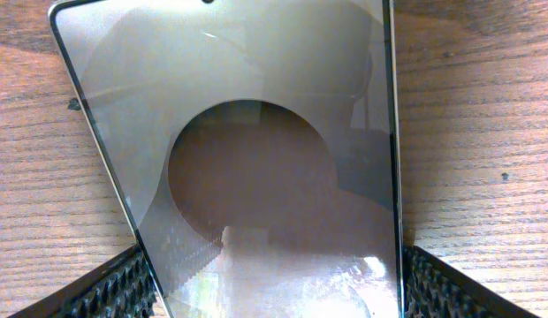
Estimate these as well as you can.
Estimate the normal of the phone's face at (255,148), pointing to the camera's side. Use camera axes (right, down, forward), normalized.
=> [-0.06, 0.33, -0.94]
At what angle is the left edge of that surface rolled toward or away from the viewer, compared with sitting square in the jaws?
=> away from the viewer by 1°
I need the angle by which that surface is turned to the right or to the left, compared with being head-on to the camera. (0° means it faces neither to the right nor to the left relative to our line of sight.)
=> to the left by 7°
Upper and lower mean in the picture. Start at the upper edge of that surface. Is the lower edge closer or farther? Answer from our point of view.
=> farther
